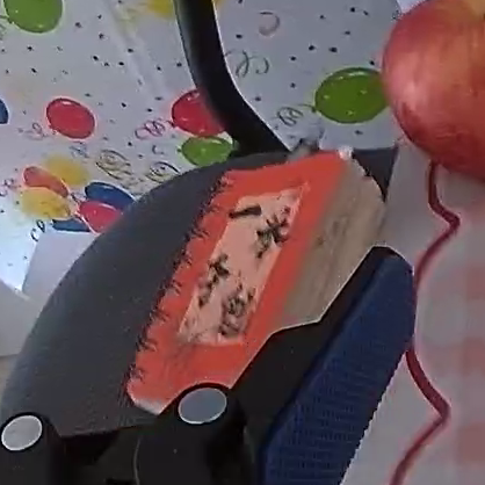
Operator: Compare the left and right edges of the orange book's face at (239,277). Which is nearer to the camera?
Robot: Right
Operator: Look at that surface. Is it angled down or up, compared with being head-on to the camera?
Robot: Up
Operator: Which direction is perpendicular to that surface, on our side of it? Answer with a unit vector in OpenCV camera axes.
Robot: (-0.65, -0.57, -0.50)
